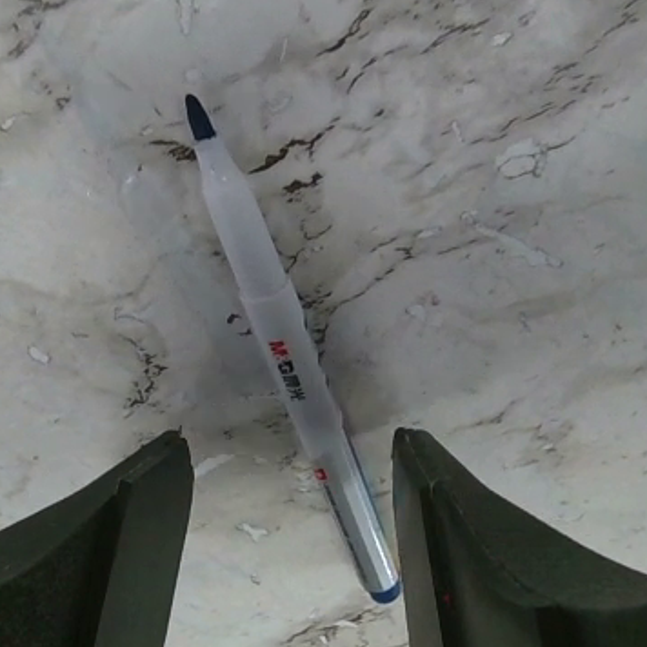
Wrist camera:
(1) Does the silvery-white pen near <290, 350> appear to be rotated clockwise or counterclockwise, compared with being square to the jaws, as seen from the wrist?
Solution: counterclockwise
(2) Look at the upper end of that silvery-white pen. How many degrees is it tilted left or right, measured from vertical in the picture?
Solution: 22 degrees left
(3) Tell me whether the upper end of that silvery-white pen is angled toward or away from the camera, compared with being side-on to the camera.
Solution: toward
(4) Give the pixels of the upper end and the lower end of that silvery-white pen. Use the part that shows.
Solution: <188, 97> and <391, 600>
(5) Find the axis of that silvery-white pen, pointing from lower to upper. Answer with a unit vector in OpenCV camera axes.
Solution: (-0.29, -0.79, -0.54)
